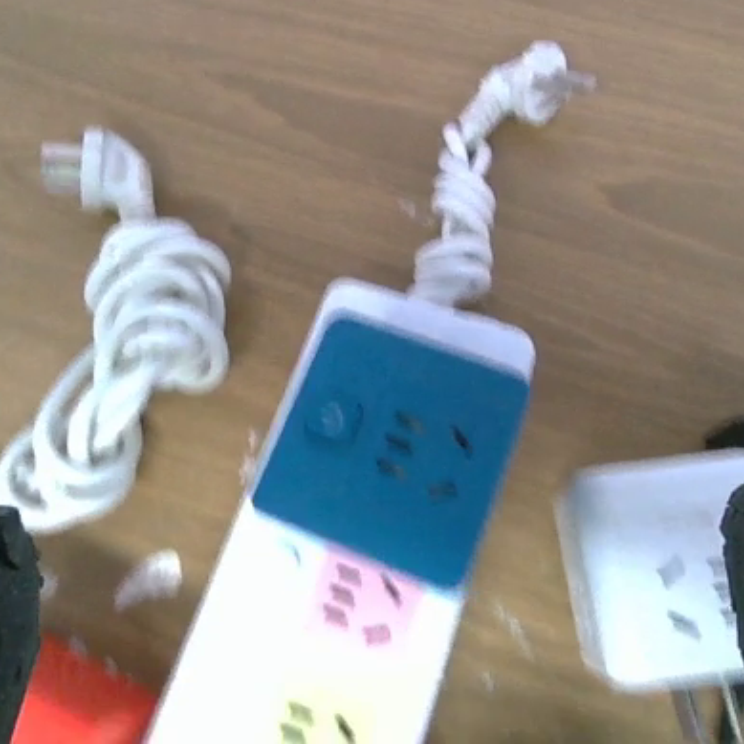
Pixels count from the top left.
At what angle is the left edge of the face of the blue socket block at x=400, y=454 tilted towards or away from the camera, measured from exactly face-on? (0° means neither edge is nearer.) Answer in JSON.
{"direction": "away", "degrees": 3}
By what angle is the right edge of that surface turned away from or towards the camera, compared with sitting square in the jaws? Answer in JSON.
{"direction": "towards", "degrees": 4}
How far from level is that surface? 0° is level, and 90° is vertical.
1°
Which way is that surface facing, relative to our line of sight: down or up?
Up
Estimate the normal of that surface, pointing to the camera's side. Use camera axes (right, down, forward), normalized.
[-0.10, -0.26, -0.96]
